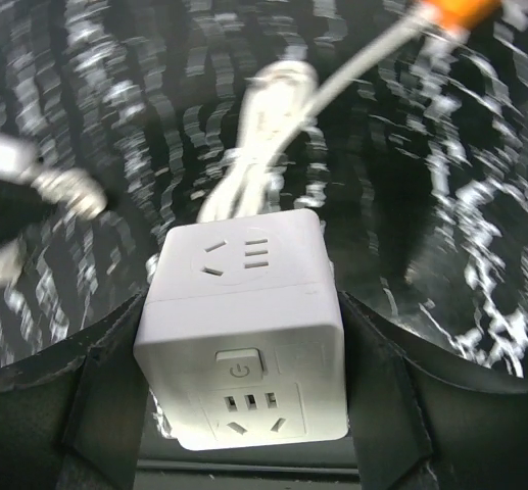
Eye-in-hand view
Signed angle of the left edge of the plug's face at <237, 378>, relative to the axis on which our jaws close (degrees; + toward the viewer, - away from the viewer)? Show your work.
Normal (right, down, forward): [0.03, 0.53, -0.84]
Line between the fingertips: [1.00, -0.01, 0.03]
Result: 0

